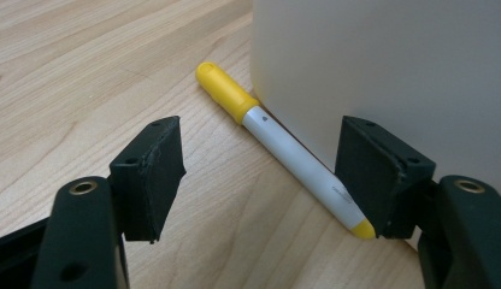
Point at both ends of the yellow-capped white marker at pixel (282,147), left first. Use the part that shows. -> (200,64) and (373,237)
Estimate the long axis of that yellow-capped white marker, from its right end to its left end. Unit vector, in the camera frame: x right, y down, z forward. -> [-0.66, -0.69, 0.29]
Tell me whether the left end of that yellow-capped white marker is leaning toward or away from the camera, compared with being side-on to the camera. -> away
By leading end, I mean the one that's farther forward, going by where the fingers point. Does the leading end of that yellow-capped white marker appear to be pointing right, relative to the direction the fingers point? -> no
